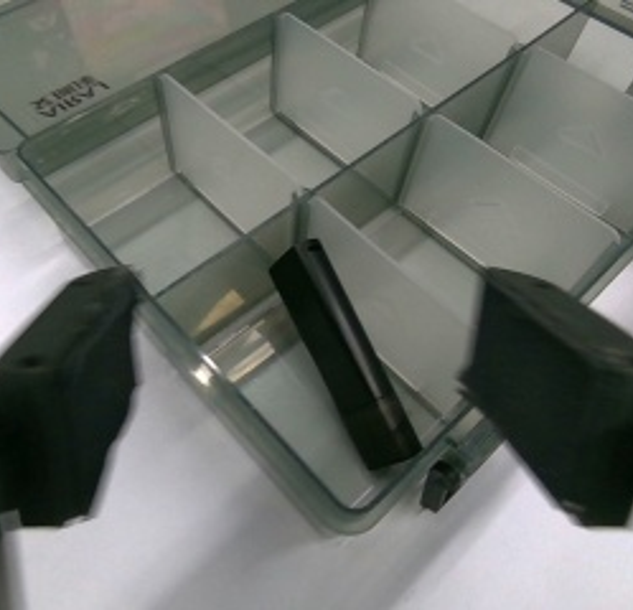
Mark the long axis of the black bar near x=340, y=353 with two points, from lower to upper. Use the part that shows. x=395, y=462 and x=287, y=249
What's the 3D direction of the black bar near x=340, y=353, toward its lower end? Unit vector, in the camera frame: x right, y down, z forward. [0.45, 0.88, -0.14]
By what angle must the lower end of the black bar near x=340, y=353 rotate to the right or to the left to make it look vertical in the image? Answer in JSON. {"turn": "left", "degrees": 27}
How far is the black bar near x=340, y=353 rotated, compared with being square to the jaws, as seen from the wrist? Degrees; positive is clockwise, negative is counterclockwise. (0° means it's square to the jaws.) -29
